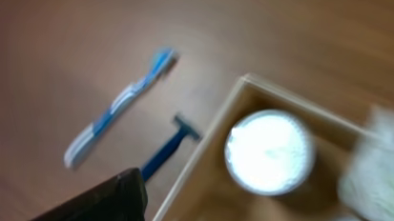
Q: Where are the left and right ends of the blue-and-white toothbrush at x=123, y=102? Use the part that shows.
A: x=60, y=163 and x=175, y=51
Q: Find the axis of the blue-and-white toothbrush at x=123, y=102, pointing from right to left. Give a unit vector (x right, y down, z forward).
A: [-0.67, 0.75, 0.01]
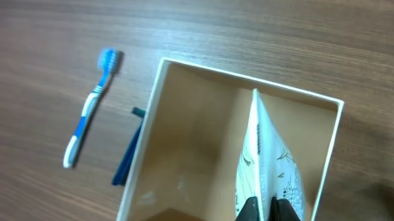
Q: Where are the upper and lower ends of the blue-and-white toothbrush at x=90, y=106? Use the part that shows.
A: x=115, y=50 and x=64, y=167
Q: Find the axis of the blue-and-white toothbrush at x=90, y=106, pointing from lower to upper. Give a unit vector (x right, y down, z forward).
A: [0.38, -0.92, -0.09]
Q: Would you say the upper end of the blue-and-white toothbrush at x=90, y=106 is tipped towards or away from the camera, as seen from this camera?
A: Towards the camera.
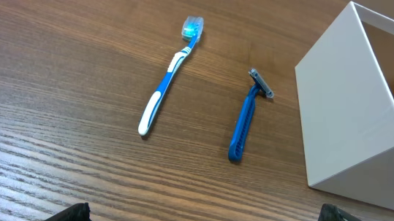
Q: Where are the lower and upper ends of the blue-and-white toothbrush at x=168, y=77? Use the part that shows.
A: x=138, y=133 and x=201, y=17
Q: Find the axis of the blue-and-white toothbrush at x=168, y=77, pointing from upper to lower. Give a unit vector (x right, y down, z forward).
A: [-0.27, 0.71, -0.64]
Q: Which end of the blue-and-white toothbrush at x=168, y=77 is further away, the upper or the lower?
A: The upper end.
